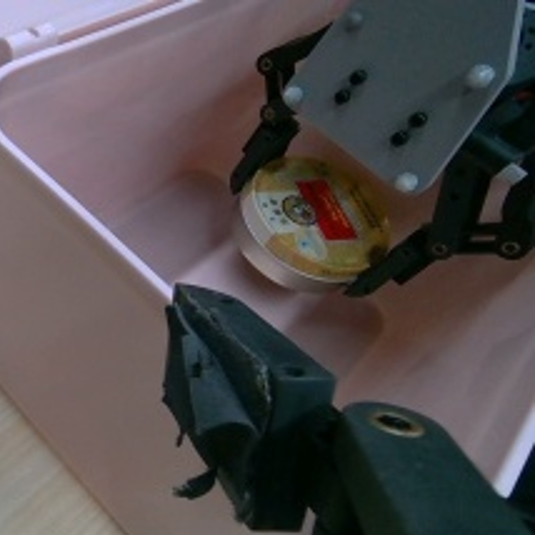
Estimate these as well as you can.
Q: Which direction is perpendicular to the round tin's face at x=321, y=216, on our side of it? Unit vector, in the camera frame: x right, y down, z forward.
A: [0.46, -0.52, -0.72]
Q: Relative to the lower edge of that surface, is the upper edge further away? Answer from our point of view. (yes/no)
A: yes
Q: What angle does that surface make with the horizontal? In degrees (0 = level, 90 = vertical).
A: 5 deg
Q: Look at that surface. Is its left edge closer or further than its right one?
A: closer
